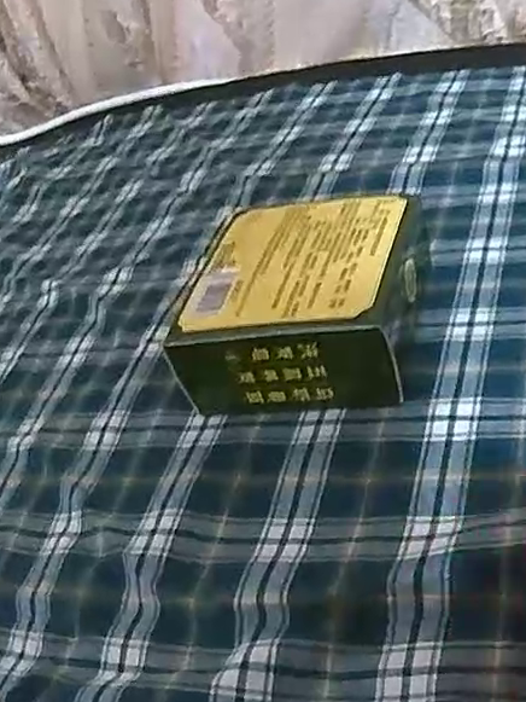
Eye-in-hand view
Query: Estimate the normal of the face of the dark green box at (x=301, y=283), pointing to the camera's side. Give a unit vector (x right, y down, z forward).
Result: (-0.31, -0.72, -0.63)
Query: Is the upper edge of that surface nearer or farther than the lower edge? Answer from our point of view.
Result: Farther
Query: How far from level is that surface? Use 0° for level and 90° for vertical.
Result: 2°
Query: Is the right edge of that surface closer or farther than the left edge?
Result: Closer
